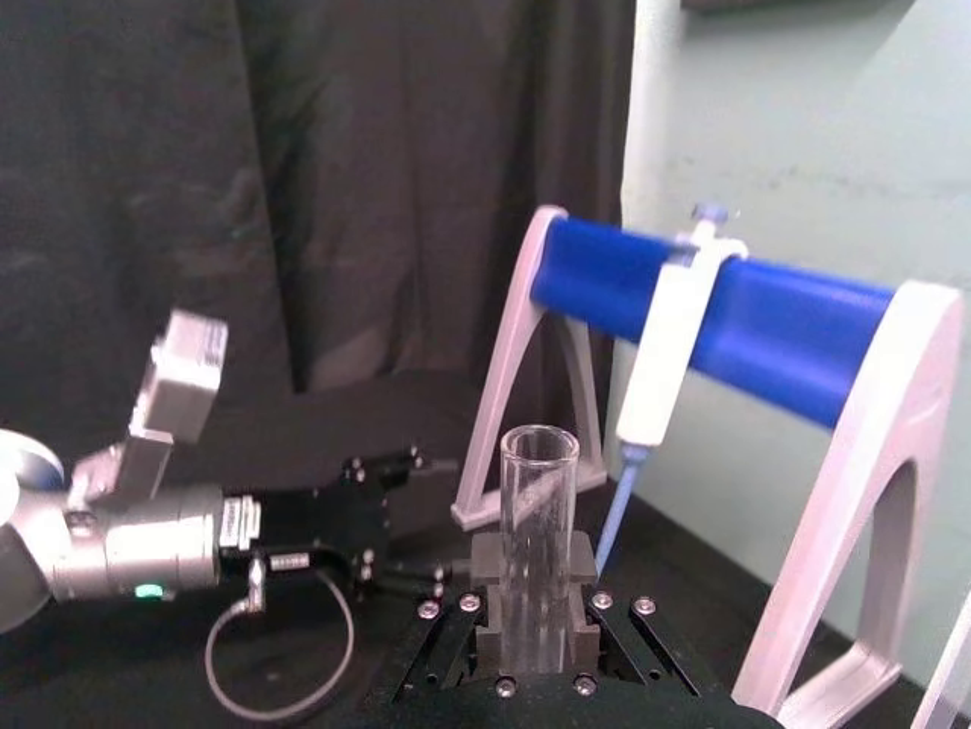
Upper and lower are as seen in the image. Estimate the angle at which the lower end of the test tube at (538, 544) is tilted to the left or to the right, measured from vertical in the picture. Left by 2 deg.
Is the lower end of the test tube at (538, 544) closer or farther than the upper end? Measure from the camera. Farther.
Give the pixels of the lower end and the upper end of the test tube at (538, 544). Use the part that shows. (532, 676) and (543, 425)
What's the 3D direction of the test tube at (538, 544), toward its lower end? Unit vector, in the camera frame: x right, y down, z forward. (-0.02, 0.98, 0.20)
